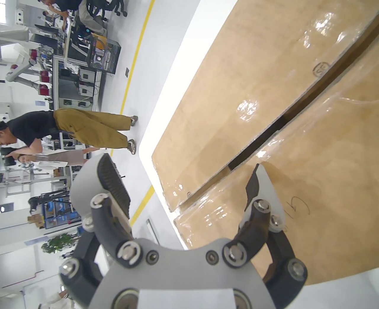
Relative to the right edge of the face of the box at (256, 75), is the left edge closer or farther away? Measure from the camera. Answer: Farther away.
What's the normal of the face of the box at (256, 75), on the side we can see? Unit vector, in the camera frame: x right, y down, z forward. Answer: x=-0.76, y=0.08, z=-0.65
